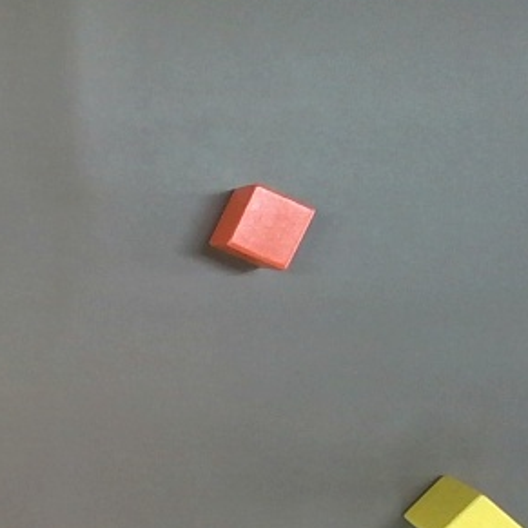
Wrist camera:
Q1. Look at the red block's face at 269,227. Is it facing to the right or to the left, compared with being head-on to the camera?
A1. To the right

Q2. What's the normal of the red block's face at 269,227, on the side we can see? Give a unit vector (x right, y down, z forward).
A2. x=0.38, y=0.03, z=-0.92

